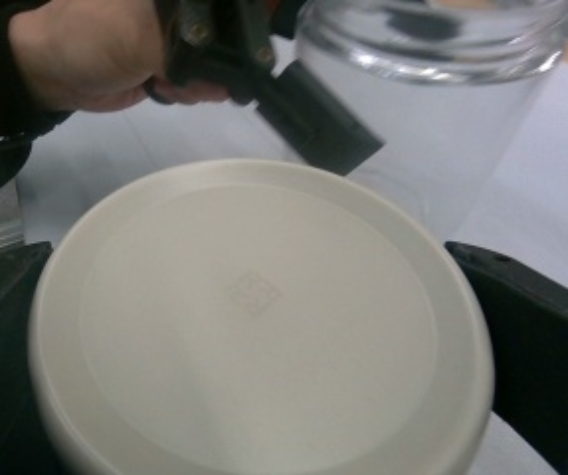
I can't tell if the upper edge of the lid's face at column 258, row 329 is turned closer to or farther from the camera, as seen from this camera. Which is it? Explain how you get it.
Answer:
Normal (right, down, forward): [0.14, -0.63, -0.76]
Result: Farther
